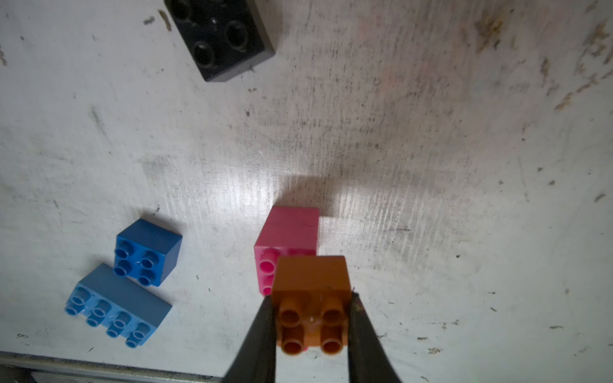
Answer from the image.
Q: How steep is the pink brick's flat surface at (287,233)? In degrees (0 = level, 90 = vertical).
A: 88°
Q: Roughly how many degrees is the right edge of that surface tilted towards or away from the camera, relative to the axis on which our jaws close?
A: 3° away from the camera
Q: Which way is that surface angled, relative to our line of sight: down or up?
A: up
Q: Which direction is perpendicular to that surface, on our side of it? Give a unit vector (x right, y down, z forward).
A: [0.04, -0.90, -0.44]
